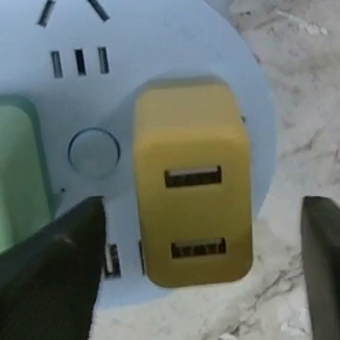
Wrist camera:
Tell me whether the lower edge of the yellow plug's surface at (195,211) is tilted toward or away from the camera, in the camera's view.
away from the camera
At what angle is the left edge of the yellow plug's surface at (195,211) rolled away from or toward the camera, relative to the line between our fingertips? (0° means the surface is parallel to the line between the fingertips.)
5 degrees toward the camera
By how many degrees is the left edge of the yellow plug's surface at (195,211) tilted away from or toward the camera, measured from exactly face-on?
2 degrees toward the camera
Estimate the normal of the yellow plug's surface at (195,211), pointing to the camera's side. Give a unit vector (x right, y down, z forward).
x=0.00, y=0.41, z=-0.91
